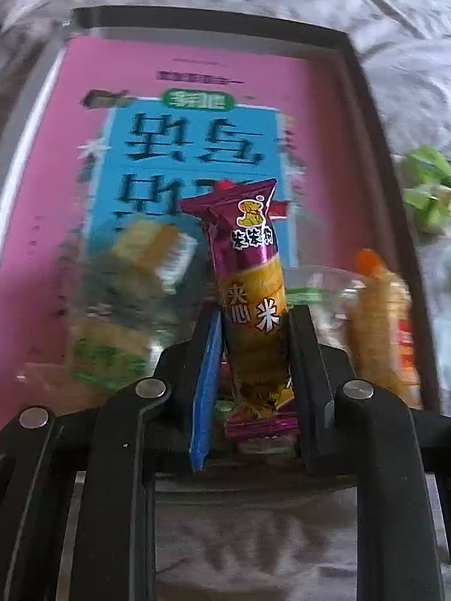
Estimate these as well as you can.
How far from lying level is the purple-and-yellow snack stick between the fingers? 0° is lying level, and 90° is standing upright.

22°

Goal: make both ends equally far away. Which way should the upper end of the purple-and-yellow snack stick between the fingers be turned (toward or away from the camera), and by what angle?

turn it away from the camera by 6°

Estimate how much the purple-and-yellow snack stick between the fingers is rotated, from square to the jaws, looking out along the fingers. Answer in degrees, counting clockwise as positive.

-10

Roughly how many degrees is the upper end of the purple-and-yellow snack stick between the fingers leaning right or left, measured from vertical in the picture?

left by 9°

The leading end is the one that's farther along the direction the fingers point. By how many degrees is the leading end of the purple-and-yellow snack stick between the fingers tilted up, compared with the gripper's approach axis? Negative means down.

67

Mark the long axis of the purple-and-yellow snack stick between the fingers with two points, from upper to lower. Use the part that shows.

233,180 and 270,416

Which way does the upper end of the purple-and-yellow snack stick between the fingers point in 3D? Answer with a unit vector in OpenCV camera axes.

x=-0.15, y=-0.99, z=-0.08

